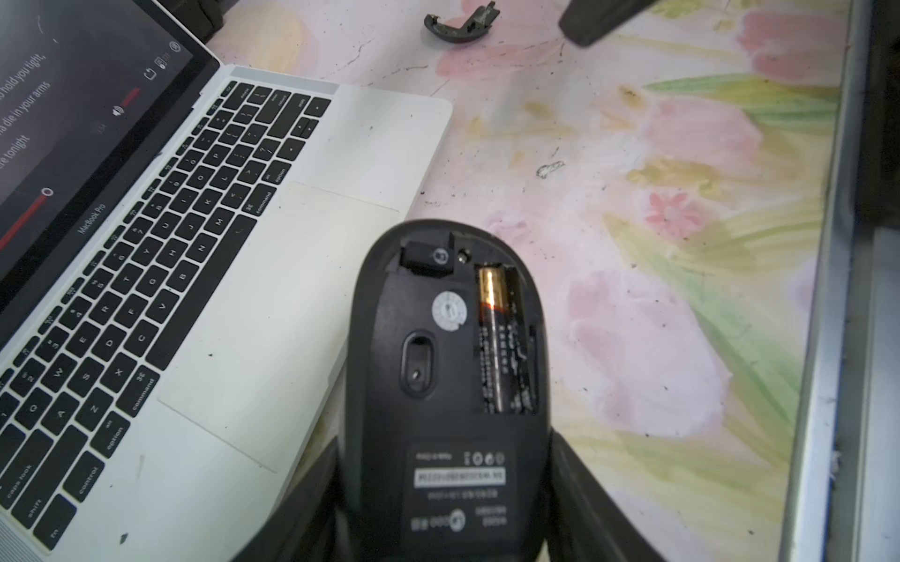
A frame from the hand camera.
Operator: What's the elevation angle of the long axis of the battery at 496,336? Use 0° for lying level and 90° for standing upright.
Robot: 1°
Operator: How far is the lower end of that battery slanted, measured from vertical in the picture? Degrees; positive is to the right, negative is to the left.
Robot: 3
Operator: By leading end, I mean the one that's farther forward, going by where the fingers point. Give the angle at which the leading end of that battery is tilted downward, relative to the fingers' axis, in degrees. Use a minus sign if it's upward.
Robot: -41
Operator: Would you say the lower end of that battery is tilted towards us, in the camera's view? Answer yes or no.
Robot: yes
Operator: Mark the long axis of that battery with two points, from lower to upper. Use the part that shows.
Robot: 500,412 and 492,265
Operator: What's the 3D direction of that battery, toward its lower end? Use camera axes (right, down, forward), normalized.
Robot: (0.01, 0.94, -0.35)
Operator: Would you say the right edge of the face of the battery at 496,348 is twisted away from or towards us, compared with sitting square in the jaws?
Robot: away from us
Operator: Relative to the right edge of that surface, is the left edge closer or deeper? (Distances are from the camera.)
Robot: closer
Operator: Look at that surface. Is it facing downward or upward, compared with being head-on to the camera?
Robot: upward
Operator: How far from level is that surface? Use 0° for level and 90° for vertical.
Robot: 28°
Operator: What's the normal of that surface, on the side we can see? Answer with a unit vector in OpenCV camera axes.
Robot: (0.37, -0.33, -0.87)
